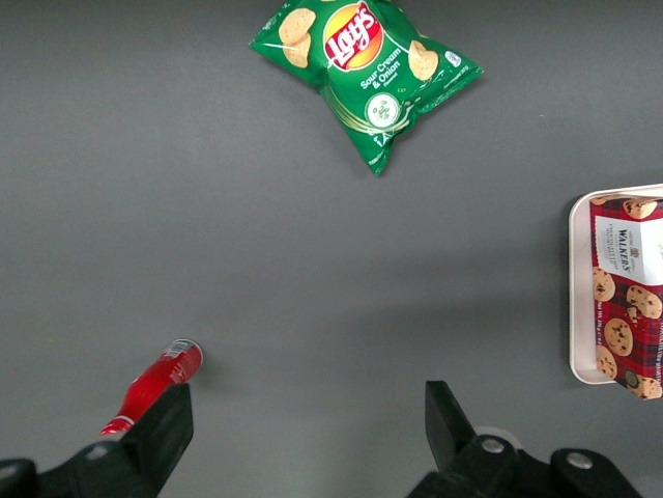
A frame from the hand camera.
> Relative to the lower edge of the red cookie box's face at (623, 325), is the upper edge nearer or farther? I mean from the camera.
Nearer.
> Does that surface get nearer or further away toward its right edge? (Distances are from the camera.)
Nearer.
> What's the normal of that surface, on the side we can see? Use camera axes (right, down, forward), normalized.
x=-0.99, y=0.15, z=-0.03
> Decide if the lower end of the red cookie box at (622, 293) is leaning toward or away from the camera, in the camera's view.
Away.
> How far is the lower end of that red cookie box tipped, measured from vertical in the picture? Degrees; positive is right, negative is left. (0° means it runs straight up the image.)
3
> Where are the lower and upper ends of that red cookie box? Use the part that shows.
(627, 396) and (618, 194)
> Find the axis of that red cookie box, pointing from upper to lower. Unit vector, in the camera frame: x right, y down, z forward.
x=0.18, y=0.97, z=0.17
